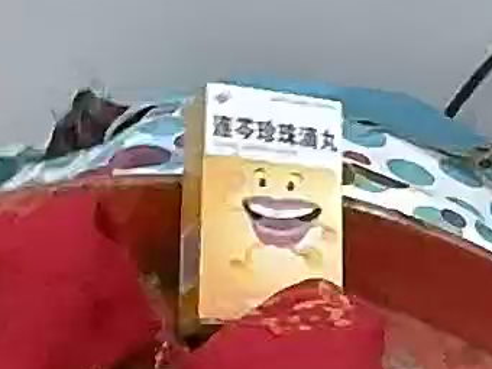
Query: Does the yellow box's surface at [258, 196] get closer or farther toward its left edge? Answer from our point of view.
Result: closer
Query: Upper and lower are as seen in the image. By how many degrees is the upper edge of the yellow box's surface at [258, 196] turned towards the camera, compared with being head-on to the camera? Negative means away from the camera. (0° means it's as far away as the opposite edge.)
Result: -17
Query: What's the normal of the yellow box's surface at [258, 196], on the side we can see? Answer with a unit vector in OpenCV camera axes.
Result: x=0.28, y=-0.30, z=-0.91
